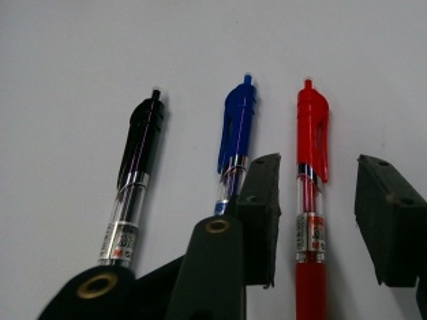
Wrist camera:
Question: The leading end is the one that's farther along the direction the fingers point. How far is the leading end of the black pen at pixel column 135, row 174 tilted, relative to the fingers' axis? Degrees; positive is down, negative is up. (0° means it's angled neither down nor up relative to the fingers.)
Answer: -43

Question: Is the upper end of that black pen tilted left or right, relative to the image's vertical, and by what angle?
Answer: 13 degrees right

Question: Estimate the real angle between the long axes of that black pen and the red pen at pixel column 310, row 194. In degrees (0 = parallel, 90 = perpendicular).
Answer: 6 degrees

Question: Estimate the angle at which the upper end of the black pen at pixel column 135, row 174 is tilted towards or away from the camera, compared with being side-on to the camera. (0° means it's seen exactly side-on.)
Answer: 25 degrees away from the camera

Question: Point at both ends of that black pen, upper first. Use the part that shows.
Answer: column 154, row 89 and column 114, row 267

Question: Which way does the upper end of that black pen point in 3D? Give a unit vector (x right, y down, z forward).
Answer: x=0.07, y=-0.88, z=0.47

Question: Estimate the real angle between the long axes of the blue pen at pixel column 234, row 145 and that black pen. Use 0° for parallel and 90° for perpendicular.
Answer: 4 degrees

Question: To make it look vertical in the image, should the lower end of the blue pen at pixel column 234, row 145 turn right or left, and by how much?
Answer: Turn it 7 degrees right

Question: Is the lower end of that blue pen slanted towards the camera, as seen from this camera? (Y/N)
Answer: Y

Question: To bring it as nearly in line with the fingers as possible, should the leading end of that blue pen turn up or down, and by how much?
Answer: Turn it 44 degrees down

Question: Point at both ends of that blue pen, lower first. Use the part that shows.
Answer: column 225, row 215 and column 243, row 74

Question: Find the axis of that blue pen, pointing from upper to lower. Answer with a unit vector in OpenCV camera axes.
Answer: x=-0.14, y=0.89, z=-0.44

